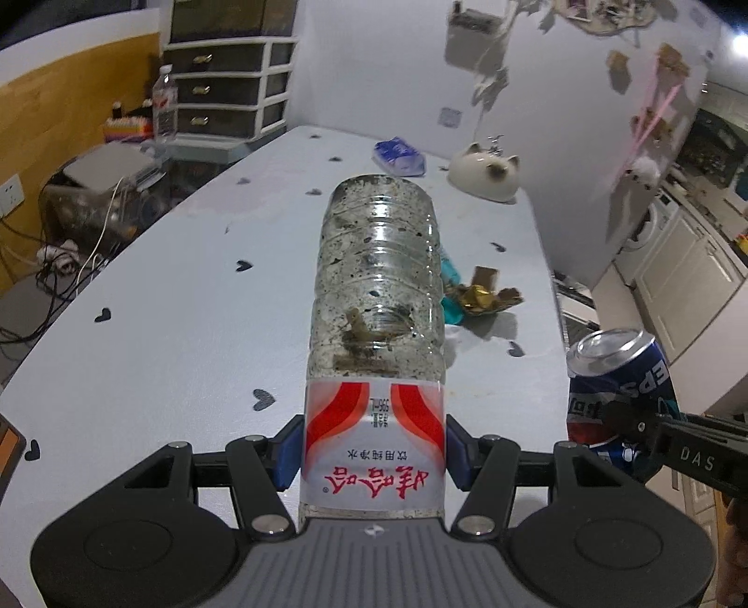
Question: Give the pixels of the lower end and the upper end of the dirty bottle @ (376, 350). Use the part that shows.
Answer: (373, 525) and (378, 175)

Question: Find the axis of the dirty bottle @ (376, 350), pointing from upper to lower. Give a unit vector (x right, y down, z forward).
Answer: (-0.01, 0.89, -0.45)

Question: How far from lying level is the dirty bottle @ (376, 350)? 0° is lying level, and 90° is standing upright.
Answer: 19 degrees

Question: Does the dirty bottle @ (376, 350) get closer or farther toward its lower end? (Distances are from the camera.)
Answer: Closer

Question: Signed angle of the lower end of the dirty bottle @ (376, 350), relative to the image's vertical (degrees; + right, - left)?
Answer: -1

